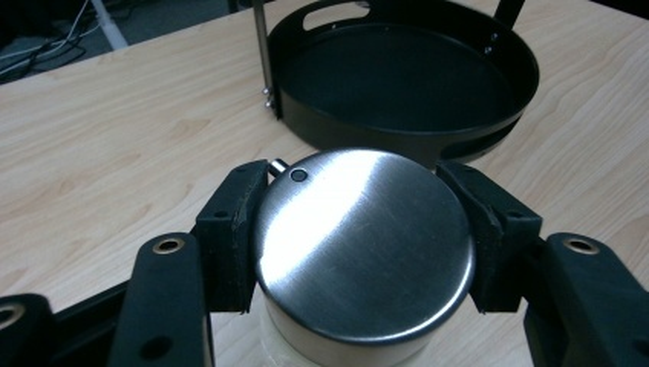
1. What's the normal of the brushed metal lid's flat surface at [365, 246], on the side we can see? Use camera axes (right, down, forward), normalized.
[-0.04, -0.63, -0.78]
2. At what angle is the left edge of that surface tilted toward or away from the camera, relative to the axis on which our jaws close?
Away by 2 deg
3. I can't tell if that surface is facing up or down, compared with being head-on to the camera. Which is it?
Up
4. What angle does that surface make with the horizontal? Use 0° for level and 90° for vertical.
2 deg
